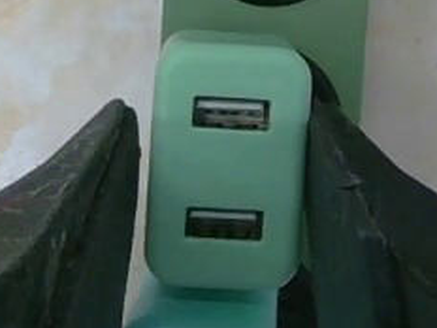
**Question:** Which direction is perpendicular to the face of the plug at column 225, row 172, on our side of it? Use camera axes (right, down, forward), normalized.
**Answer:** (0.01, 0.17, -0.99)

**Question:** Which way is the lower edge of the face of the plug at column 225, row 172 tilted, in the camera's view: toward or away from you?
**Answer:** away

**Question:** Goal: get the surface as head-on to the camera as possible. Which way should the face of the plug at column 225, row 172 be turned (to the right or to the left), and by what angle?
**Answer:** turn it 1° left

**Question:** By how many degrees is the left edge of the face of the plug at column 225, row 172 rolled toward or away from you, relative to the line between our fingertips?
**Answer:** 2° toward

